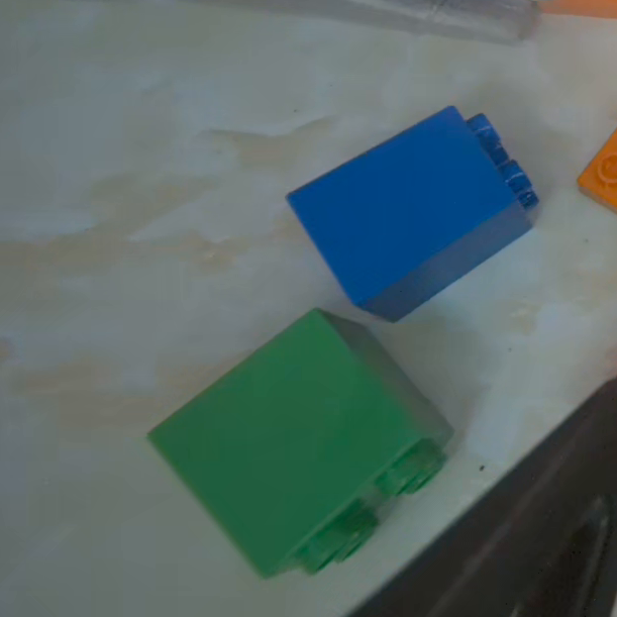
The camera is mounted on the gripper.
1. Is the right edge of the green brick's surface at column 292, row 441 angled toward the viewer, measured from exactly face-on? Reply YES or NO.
YES
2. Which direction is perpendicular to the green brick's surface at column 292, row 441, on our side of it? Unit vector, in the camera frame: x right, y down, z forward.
[-0.33, -0.15, -0.93]
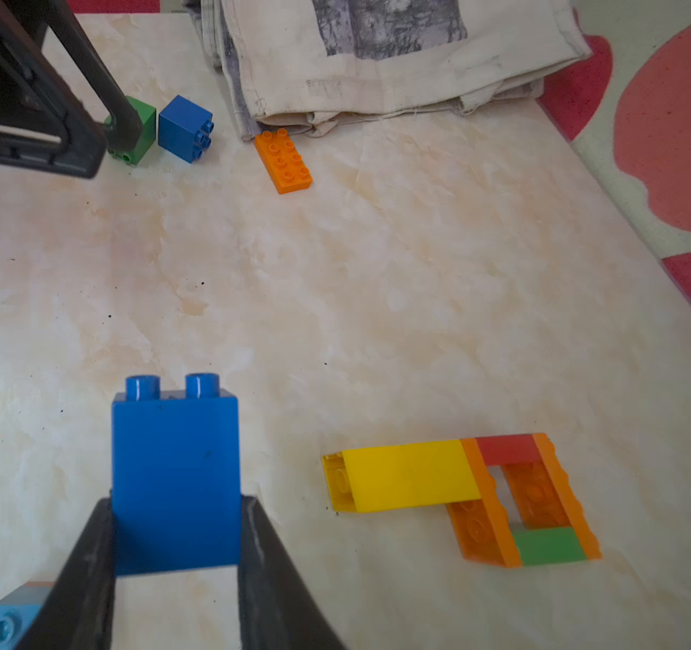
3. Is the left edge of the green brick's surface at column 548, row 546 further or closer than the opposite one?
closer
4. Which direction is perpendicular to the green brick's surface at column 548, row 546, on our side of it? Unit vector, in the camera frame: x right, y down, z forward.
[0.42, -0.39, -0.82]
